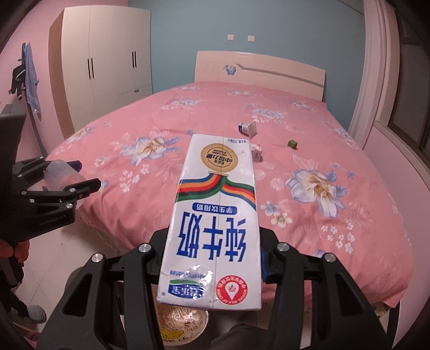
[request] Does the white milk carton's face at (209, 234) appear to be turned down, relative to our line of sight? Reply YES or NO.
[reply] NO
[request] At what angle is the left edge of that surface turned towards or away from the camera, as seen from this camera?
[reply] 0°
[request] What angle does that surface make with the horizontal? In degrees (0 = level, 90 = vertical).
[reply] 11°
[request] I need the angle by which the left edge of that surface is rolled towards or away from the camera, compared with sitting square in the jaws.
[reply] 1° towards
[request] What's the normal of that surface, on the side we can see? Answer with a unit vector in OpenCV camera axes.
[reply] [0.04, -0.64, -0.77]
